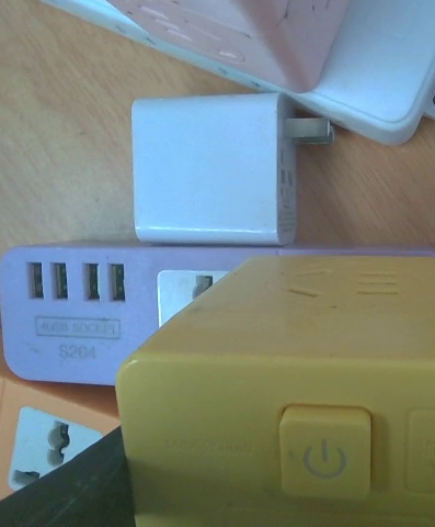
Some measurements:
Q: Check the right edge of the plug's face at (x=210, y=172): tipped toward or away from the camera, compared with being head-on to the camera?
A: Toward the camera.
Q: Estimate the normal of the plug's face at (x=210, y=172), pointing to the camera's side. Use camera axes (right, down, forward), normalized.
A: [-0.39, 0.09, -0.92]
